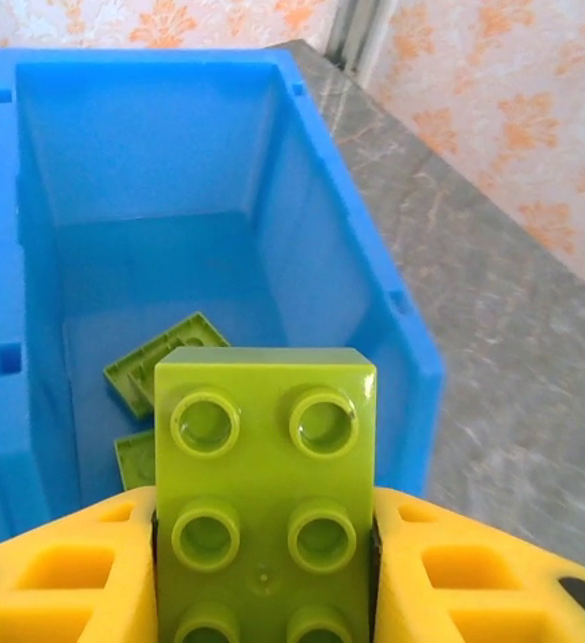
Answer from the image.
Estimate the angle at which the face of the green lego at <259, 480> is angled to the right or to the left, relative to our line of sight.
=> 0°
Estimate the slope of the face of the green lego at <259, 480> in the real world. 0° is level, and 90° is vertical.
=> 36°
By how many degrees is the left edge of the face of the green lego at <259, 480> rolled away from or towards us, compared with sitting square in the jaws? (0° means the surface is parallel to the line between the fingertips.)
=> towards by 2°
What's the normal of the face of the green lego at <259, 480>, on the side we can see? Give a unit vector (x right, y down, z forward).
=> (0.07, 0.03, -1.00)
